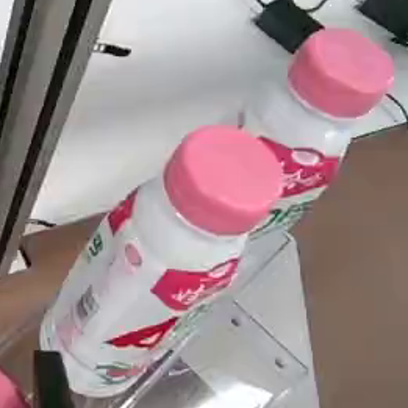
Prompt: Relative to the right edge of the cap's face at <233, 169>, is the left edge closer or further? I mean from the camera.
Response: closer

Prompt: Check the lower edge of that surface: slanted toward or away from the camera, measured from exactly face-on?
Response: toward

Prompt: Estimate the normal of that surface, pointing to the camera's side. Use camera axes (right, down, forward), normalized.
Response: x=0.42, y=-0.52, z=-0.75

